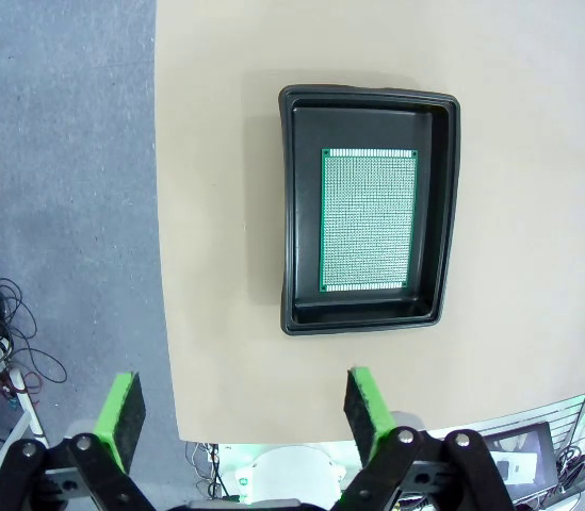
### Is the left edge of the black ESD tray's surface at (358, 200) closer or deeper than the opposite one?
closer

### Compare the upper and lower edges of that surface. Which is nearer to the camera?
upper

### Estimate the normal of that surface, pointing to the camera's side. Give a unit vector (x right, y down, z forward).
x=0.10, y=0.34, z=-0.93

